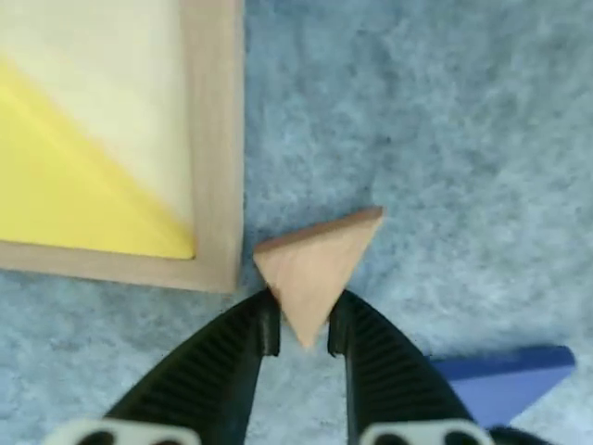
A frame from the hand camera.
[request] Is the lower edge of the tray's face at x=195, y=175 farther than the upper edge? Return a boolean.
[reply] true
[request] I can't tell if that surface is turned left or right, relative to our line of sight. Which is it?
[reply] left
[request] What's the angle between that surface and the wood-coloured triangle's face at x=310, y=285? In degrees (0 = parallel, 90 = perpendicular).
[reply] 2 deg
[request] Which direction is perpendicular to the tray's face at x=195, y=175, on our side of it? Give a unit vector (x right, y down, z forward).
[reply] (-0.12, 0.45, -0.88)
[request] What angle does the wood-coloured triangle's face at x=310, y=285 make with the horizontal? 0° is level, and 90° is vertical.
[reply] 1 deg
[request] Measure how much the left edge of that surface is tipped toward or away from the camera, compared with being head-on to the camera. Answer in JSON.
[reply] {"direction": "away", "degrees": 4}
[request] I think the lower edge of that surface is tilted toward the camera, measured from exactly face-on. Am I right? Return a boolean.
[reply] false
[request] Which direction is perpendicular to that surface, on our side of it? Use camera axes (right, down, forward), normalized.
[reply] (-0.08, 0.47, -0.88)
